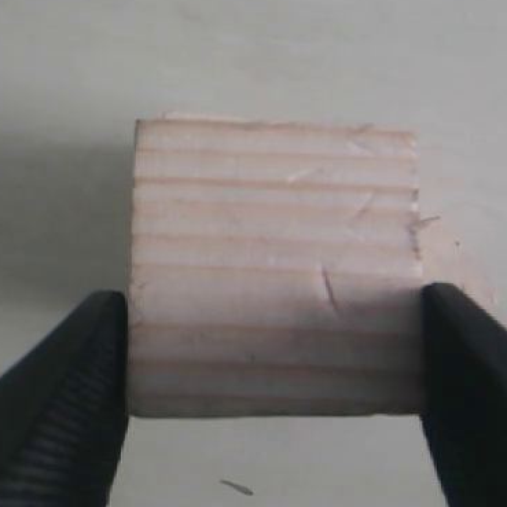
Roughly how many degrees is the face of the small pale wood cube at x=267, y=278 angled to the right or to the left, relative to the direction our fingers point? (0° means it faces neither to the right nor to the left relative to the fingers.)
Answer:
1 deg to the right
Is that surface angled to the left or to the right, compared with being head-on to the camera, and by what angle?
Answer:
3 deg to the right
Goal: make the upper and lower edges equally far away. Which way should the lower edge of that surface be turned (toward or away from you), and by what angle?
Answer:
0 deg
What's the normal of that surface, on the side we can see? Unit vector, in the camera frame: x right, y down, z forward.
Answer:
[0.03, -0.03, -1.00]
